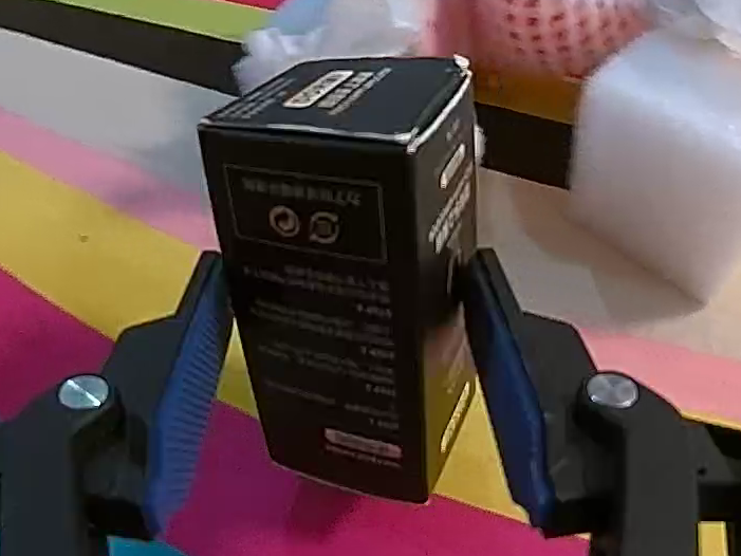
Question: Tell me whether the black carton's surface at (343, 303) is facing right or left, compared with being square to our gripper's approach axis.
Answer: left

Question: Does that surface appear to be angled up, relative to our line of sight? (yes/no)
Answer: no

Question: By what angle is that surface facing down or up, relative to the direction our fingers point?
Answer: down by 5°

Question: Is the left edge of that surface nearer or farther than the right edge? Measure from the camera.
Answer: farther

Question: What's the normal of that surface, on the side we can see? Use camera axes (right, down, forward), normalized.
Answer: [-0.37, 0.53, -0.76]

